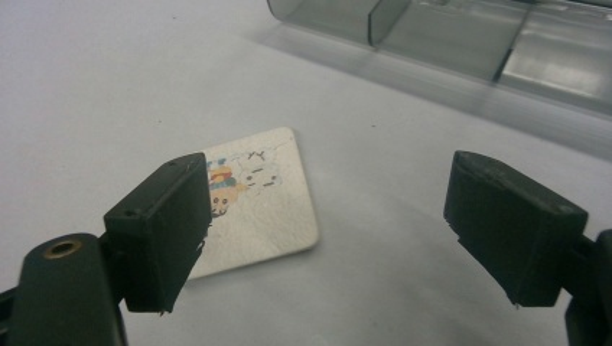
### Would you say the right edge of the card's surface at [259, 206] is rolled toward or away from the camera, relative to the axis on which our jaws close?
Toward the camera

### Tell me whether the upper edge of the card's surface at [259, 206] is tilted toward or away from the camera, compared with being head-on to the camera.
Away from the camera

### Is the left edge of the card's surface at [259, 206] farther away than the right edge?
Yes

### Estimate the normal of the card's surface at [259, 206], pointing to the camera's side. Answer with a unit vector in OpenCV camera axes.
(-0.14, -0.45, -0.88)

